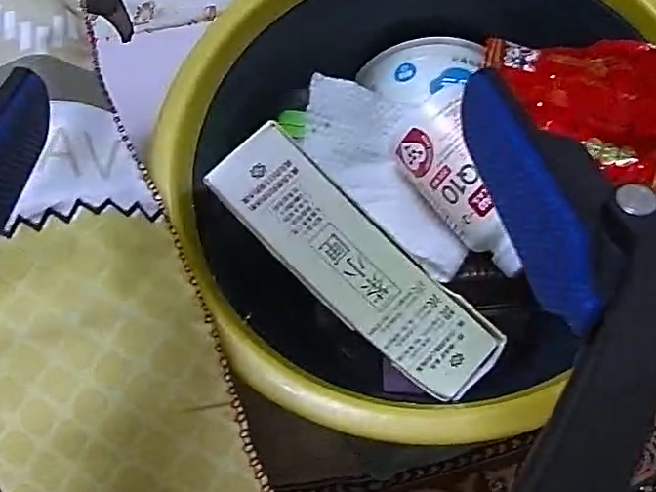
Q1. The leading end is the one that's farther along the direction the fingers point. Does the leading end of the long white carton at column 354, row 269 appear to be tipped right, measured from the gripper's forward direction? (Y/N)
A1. N

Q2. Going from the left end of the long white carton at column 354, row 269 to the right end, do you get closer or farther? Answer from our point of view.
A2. farther

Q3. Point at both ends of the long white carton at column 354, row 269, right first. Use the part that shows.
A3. column 478, row 382 and column 236, row 147

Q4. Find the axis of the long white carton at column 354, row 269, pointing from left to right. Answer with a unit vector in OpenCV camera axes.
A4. (0.68, 0.72, 0.13)

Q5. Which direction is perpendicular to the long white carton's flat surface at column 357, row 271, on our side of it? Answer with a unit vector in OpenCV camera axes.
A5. (0.20, -0.01, -0.98)

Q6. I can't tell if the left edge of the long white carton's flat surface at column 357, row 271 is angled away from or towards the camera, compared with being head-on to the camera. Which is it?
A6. towards the camera

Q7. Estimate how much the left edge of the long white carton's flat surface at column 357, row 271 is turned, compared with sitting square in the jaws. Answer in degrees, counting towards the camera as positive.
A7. 4

